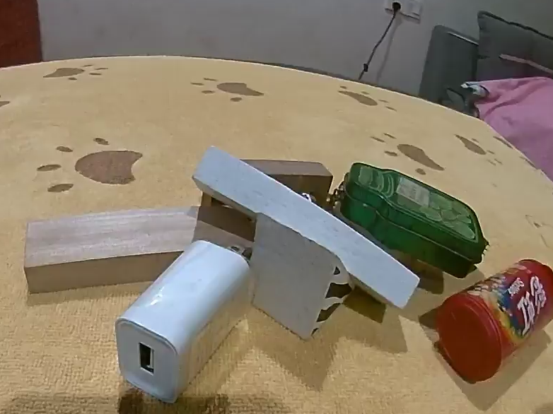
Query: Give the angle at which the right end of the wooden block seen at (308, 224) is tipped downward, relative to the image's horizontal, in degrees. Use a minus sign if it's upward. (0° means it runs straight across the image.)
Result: 32
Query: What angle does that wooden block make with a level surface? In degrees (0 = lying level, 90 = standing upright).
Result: 15°
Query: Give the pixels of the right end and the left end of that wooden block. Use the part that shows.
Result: (411, 295) and (200, 161)
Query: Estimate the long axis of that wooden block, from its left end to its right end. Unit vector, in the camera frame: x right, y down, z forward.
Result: [0.86, 0.51, 0.00]
